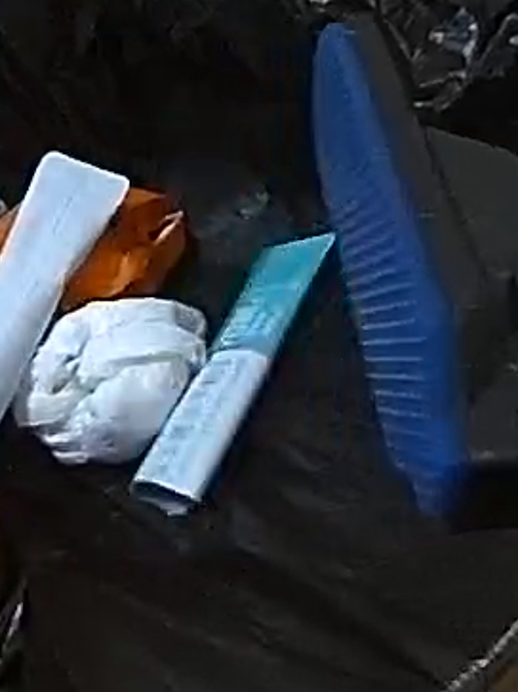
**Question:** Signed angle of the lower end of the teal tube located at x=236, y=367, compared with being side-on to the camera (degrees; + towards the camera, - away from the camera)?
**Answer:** 40

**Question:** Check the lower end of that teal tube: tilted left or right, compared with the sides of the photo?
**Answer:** left

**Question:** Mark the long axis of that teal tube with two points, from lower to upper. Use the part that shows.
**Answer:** x=158, y=505 and x=310, y=225

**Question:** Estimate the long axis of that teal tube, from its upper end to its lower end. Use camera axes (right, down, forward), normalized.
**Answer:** (-0.34, 0.68, -0.65)

